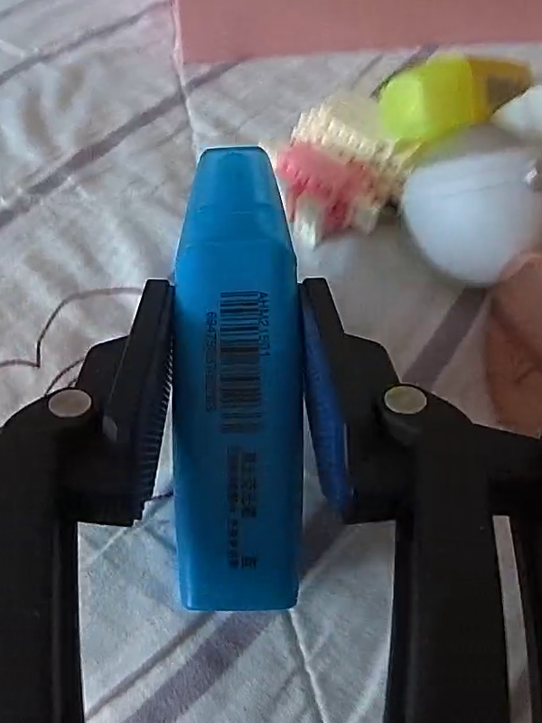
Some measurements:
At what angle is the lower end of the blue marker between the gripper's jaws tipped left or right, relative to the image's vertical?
Right by 1 degree

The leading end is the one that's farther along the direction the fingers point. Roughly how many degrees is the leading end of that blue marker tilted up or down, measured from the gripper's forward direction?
Up by 44 degrees

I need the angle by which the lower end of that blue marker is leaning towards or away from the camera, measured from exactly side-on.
Towards by 8 degrees

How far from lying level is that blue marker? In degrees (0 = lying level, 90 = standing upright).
19 degrees

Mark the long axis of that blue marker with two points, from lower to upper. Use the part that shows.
(240, 610) and (232, 148)

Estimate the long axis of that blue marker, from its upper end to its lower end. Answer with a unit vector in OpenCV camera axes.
[0.04, 0.99, -0.15]

